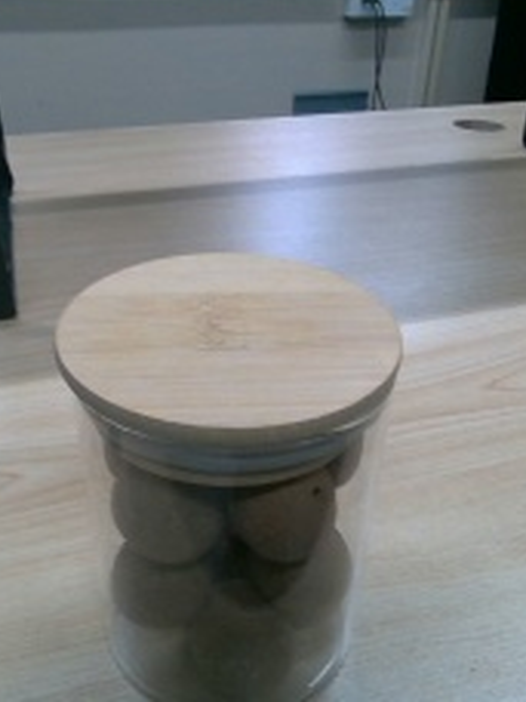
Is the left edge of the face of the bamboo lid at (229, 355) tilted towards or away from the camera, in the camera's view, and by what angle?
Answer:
towards the camera by 3 degrees
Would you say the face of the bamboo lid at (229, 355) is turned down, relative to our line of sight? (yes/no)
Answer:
no
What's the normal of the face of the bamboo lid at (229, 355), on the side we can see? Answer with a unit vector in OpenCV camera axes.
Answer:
(0.06, -0.85, -0.53)
